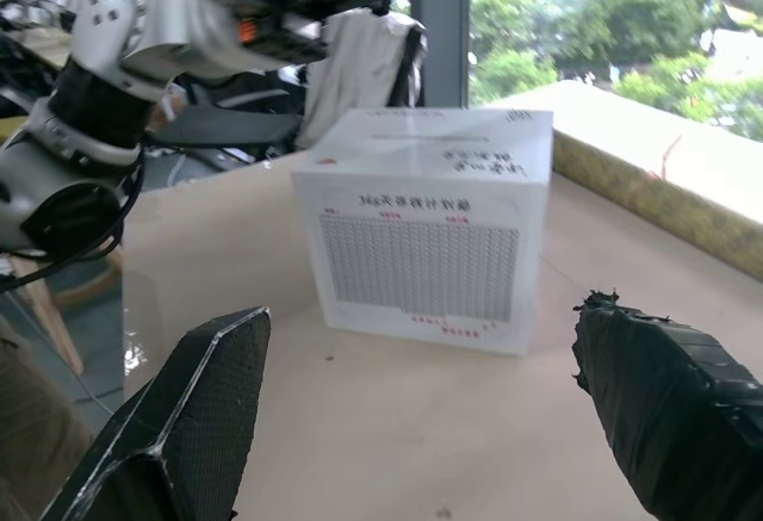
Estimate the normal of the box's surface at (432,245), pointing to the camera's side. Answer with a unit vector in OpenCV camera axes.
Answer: [-0.30, 0.54, -0.79]
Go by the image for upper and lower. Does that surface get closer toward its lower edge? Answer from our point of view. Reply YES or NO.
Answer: NO
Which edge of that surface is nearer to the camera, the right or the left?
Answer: right
